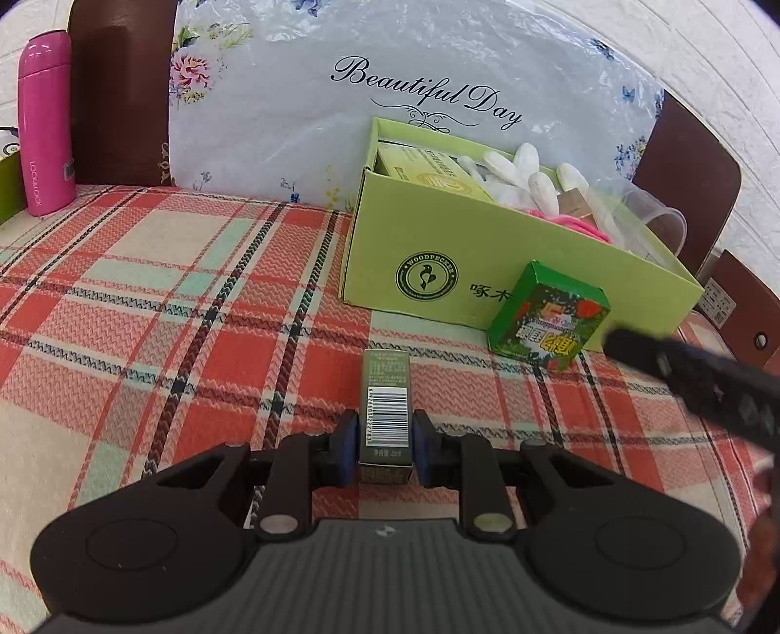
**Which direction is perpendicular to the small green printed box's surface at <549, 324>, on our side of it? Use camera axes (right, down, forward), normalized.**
[-0.06, 0.64, -0.77]

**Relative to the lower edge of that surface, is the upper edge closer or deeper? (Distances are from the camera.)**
Closer

